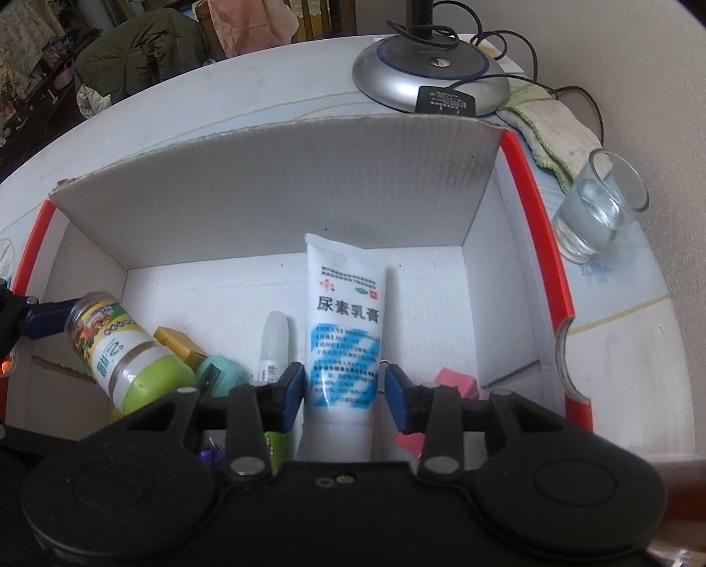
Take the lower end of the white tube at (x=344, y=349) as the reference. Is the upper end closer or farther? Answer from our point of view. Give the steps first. Ends: upper (x=350, y=235); lower (x=337, y=462)
Axis, lower to upper (right, down, forward): (0.05, -0.91, 0.41)
Result: Farther
